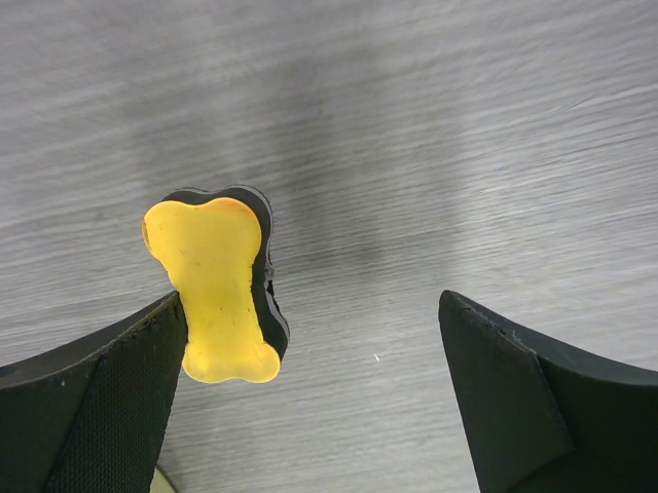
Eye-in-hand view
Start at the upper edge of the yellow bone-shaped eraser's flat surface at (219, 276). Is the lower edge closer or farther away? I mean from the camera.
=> farther away
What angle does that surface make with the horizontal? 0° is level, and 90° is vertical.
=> 10°
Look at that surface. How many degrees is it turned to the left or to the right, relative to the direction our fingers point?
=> left by 5°
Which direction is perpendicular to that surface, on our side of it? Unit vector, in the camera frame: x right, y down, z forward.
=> [-0.07, 0.40, -0.91]
